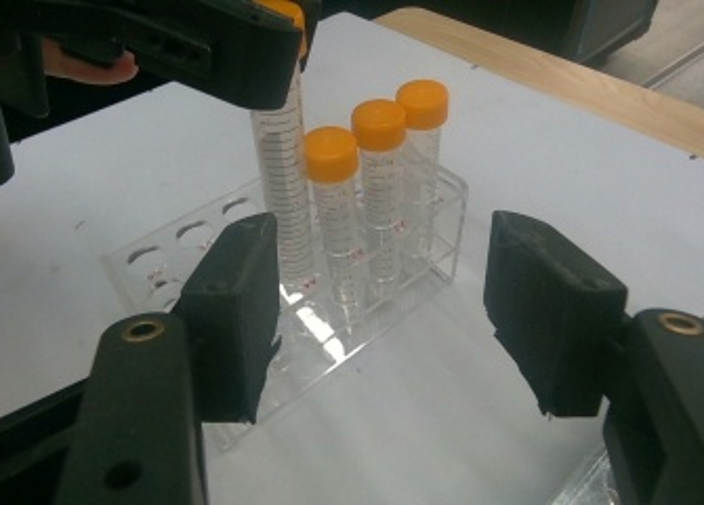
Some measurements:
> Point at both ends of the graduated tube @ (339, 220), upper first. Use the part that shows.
(328, 126) and (349, 310)
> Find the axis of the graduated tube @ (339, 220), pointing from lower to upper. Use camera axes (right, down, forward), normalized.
(-0.06, -0.67, -0.74)
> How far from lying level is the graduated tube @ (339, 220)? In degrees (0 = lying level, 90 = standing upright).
89°
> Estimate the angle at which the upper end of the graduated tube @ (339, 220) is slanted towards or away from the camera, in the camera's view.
46° towards
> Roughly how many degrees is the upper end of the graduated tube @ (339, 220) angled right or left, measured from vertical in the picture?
6° left
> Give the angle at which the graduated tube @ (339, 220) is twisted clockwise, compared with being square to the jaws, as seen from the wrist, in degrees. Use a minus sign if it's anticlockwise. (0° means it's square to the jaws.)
-5
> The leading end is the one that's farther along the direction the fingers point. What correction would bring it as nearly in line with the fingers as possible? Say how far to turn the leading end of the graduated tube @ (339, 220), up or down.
Turn it 60° up
